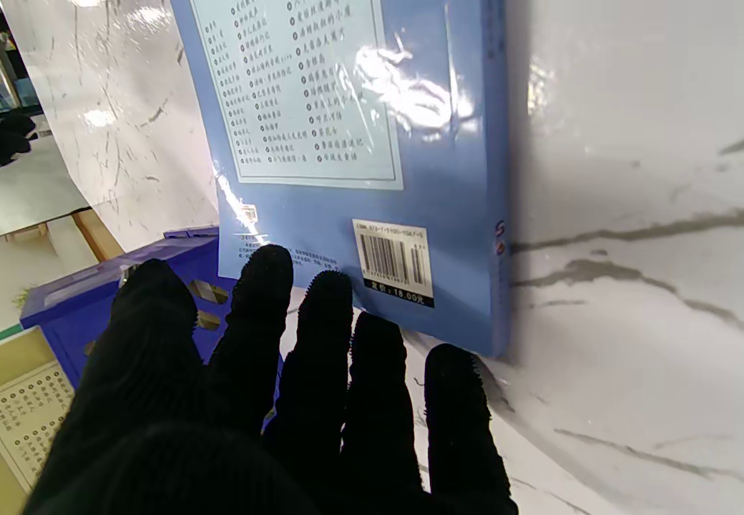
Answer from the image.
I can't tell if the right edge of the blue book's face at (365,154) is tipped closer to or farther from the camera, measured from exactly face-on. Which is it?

Closer

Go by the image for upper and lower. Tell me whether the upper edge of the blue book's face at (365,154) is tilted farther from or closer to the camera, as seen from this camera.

Closer

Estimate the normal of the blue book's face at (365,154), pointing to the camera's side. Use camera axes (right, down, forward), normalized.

(-0.64, 0.35, -0.69)

